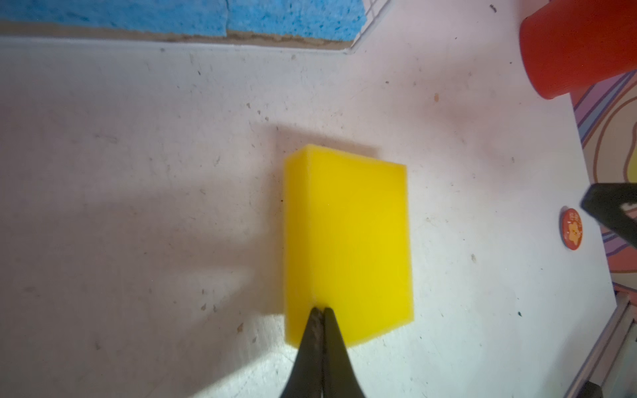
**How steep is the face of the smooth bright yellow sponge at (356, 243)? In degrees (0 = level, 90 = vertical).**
8 degrees

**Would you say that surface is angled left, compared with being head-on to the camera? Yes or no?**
no

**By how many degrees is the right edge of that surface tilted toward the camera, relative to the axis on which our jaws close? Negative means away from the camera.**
-33

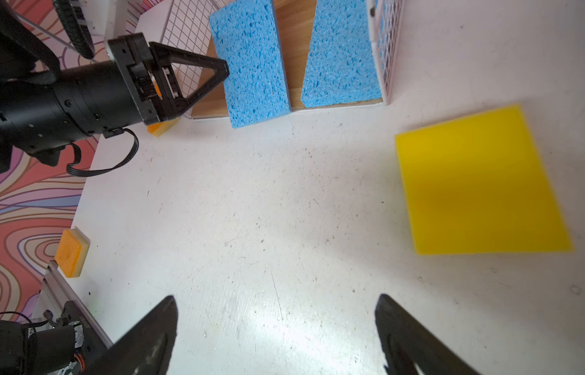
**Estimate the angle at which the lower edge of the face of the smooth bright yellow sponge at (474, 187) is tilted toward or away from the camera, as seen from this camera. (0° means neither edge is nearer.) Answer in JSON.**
{"direction": "toward", "degrees": 14}

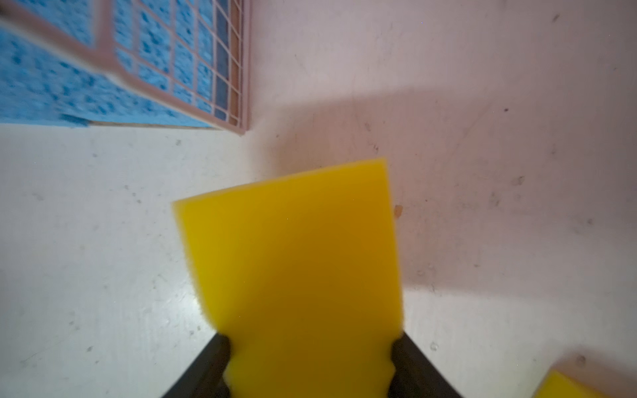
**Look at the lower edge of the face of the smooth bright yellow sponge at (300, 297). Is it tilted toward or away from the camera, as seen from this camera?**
away

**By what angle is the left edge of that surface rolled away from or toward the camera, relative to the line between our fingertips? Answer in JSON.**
{"direction": "away", "degrees": 2}

